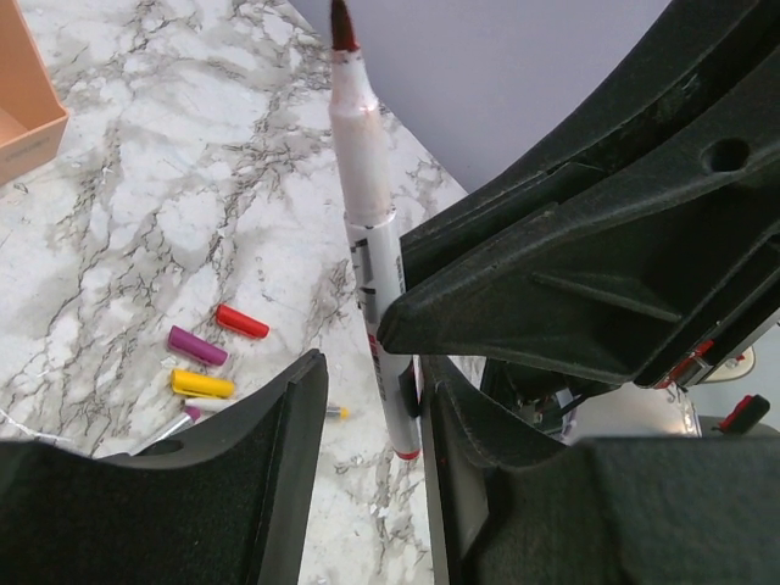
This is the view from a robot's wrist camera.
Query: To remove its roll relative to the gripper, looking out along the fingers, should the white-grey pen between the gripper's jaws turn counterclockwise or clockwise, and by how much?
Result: turn it 5 degrees CW
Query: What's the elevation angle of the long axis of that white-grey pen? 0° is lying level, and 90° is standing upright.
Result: 43 degrees
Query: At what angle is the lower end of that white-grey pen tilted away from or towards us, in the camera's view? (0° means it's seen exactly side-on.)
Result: 47 degrees away
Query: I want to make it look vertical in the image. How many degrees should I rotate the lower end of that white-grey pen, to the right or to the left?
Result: turn it 8 degrees left
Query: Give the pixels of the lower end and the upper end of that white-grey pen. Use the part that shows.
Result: <404, 460> and <337, 0>
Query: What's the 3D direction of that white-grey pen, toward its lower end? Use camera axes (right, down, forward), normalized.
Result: (0.09, 0.72, 0.69)
